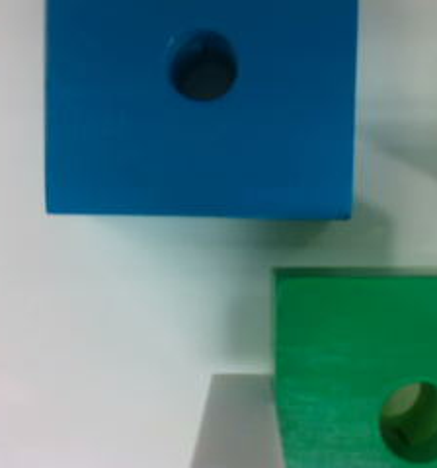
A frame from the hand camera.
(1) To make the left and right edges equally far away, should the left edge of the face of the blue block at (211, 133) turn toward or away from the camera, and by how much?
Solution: Turn it toward the camera by 3 deg
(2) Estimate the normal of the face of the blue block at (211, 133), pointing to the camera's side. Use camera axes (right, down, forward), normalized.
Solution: [-0.05, 0.04, -1.00]
